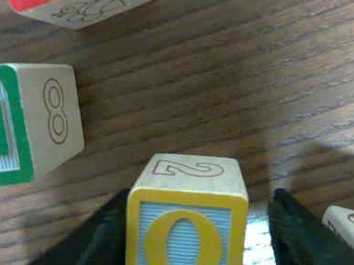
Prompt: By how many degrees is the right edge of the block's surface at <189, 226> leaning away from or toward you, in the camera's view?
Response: toward by 5 degrees

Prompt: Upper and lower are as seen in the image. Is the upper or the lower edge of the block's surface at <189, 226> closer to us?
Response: upper

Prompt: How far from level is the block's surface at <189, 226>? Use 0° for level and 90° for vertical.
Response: 4 degrees

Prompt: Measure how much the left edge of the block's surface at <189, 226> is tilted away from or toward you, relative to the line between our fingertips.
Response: away by 3 degrees

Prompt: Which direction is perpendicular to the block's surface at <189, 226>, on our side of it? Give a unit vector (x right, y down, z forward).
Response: x=-0.12, y=0.14, z=-0.98

